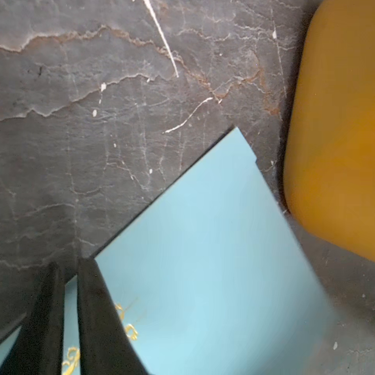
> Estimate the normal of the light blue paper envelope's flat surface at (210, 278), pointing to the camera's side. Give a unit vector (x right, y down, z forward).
x=0.76, y=0.21, z=-0.62
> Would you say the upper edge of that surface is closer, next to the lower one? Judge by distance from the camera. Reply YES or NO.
YES
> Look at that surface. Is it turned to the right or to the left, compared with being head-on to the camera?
to the right
